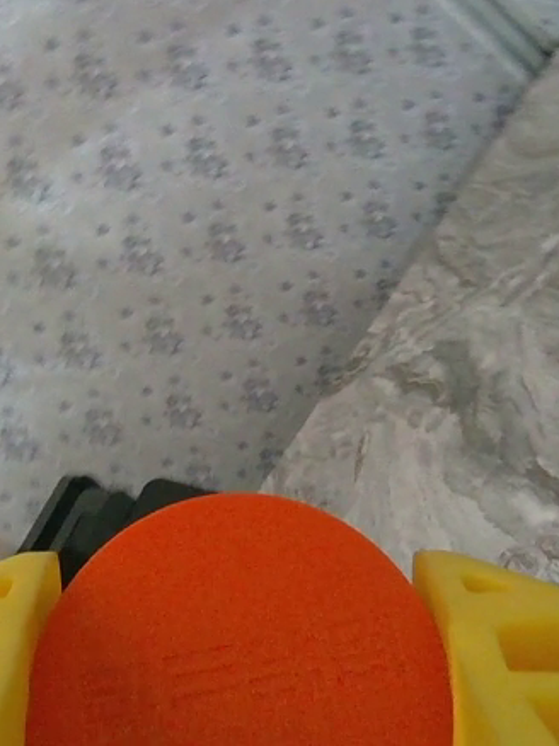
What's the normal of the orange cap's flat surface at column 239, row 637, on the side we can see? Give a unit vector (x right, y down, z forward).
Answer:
[0.03, -0.52, -0.85]
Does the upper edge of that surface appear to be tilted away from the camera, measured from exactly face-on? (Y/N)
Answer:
Y
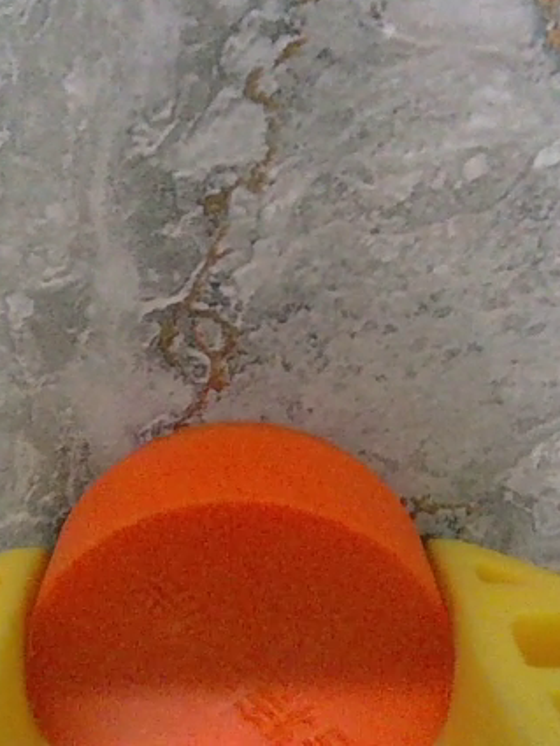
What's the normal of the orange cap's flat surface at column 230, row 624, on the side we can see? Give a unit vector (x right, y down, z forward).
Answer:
[0.05, 0.28, -0.96]
